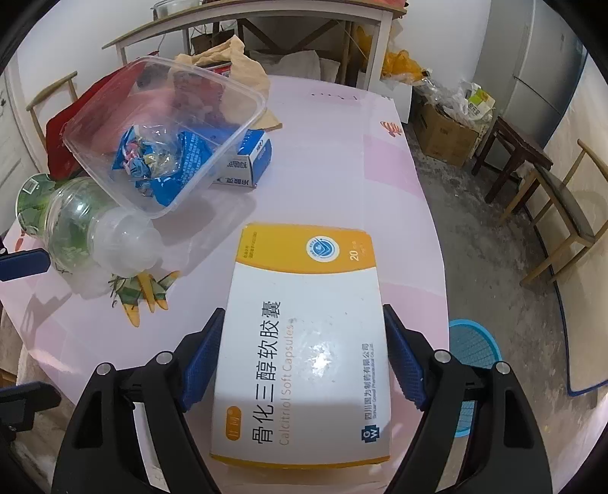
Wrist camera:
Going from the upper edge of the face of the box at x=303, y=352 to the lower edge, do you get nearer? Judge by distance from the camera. yes
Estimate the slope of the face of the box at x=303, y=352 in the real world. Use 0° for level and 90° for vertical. 5 degrees
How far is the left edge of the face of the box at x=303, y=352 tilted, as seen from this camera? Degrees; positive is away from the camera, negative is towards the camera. -5
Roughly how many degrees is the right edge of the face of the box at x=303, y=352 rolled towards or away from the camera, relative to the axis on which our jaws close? 4 degrees away
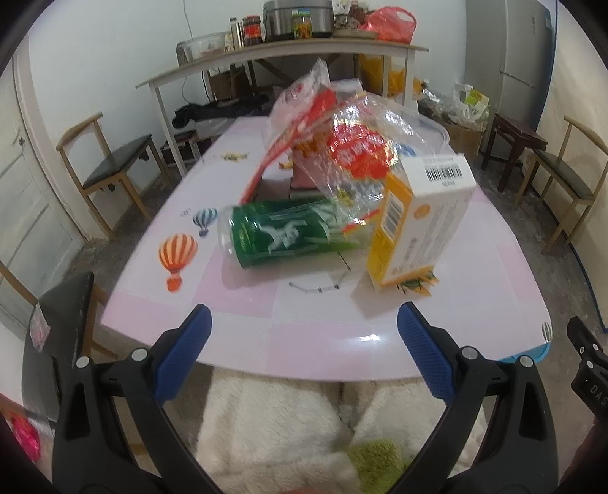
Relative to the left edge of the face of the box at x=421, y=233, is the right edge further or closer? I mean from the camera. further
